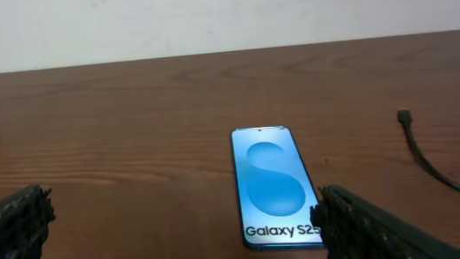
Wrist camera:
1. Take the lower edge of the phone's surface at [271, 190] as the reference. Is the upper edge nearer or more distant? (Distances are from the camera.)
More distant
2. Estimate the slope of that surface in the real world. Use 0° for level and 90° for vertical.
1 degree
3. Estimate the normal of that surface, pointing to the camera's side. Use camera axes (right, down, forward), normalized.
(-0.03, -0.78, -0.62)
